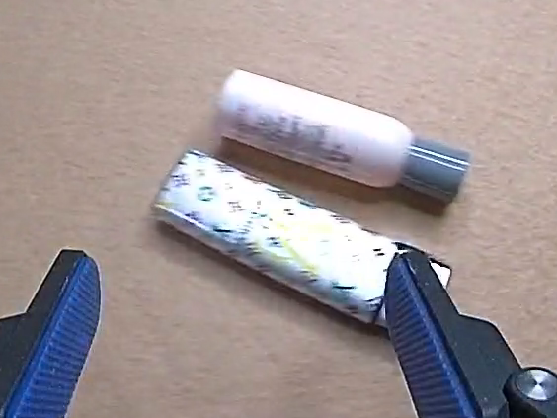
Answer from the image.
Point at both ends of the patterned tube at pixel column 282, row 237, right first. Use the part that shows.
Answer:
column 399, row 296 and column 165, row 176
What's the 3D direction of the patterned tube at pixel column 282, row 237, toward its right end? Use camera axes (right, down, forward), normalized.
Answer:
x=0.87, y=0.44, z=-0.24
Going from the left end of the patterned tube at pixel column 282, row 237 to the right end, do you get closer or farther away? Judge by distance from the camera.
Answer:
closer
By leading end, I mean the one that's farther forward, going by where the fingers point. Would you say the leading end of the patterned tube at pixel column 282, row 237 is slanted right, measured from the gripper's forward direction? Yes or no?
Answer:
no
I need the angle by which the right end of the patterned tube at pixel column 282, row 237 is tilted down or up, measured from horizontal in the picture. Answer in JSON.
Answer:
{"direction": "down", "degrees": 27}
